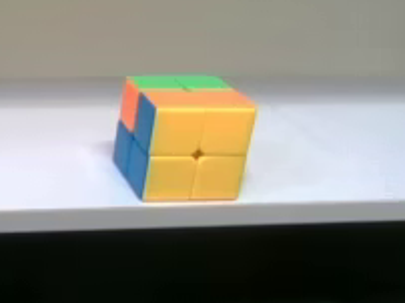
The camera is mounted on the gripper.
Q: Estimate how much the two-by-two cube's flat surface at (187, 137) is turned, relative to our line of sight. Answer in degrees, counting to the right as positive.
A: 20
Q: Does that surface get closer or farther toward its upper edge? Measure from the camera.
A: closer
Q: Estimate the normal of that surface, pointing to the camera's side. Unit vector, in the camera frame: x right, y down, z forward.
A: x=0.33, y=0.42, z=-0.85
